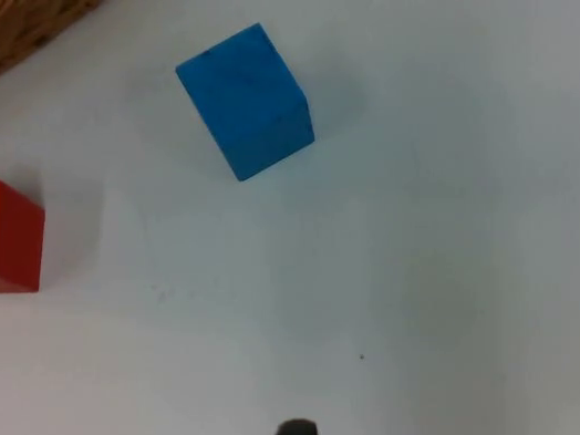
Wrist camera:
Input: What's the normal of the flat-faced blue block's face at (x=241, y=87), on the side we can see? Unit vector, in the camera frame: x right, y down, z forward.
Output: [-0.11, -0.30, -0.95]
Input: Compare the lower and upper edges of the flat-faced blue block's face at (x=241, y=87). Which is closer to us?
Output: The lower edge
